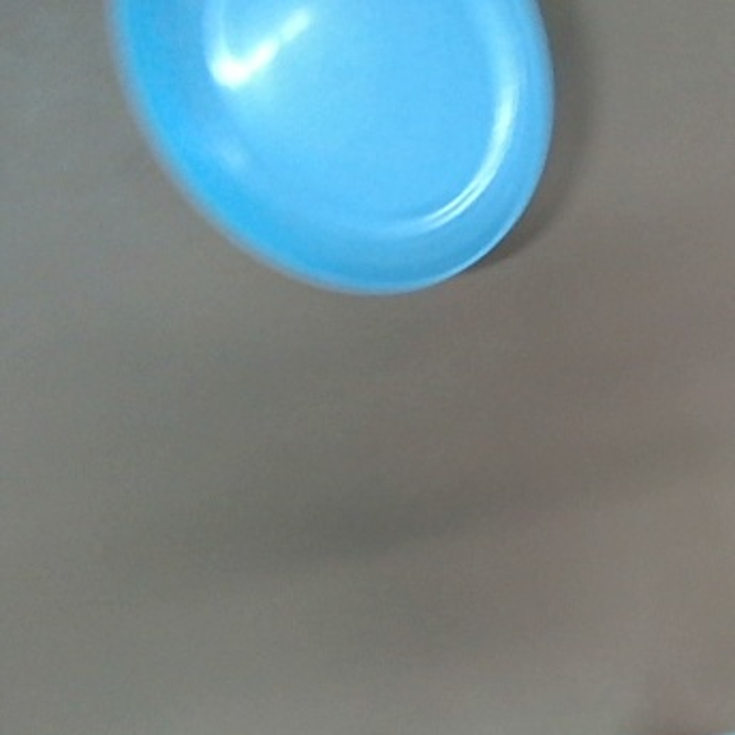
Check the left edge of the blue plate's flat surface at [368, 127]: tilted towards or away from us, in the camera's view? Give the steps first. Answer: Normal (right, down, forward): x=-0.34, y=0.36, z=-0.87
Result: away
